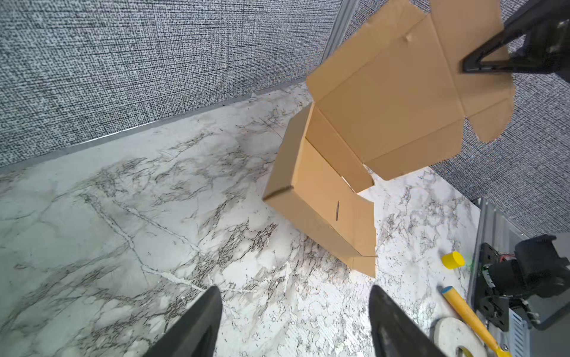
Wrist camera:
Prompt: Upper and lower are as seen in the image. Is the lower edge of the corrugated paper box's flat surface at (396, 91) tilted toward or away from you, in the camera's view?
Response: Away.

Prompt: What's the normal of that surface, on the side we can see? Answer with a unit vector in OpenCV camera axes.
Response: [-0.20, 0.71, -0.68]

